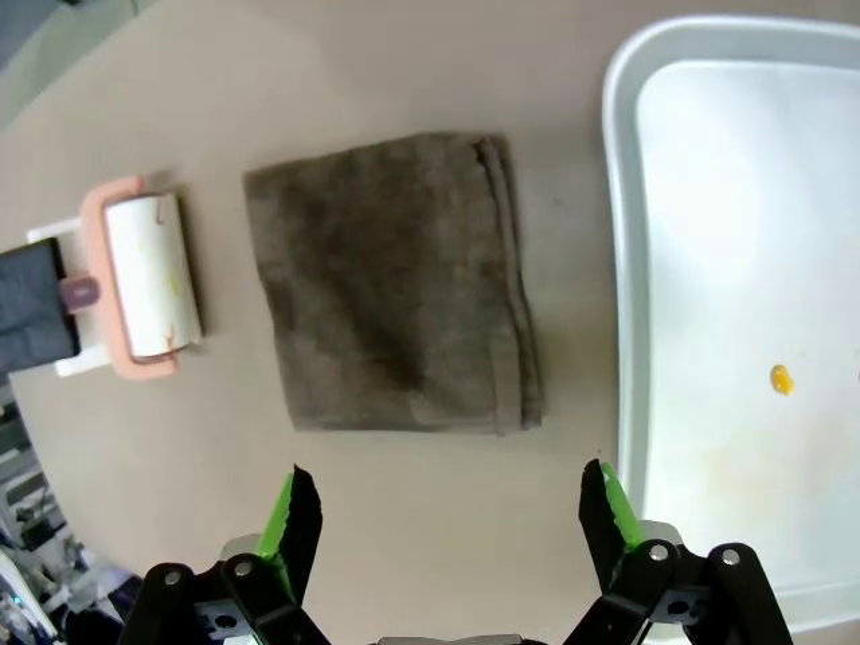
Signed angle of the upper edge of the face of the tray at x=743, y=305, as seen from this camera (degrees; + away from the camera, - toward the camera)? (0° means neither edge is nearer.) -13
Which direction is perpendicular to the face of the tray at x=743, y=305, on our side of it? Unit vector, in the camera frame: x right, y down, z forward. x=-0.31, y=0.25, z=-0.92
